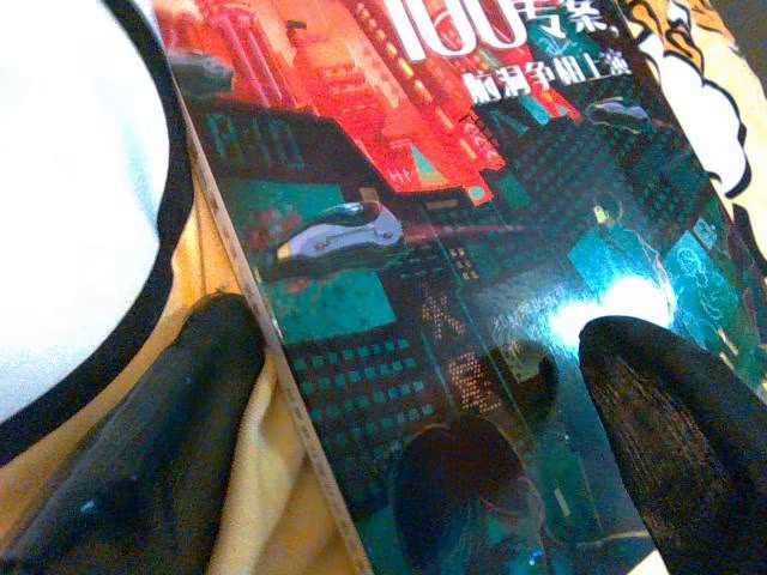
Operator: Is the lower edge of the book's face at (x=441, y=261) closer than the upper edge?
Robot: yes
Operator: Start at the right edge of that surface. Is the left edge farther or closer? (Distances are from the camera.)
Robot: closer
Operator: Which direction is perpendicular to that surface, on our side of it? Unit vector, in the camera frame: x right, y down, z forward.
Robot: (0.37, -0.27, -0.89)
